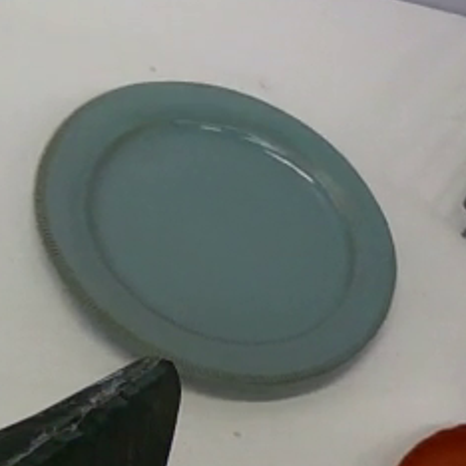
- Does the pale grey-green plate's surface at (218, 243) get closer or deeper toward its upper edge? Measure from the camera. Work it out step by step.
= Normal (right, down, forward): [0.31, -0.59, -0.75]
Result: Deeper.
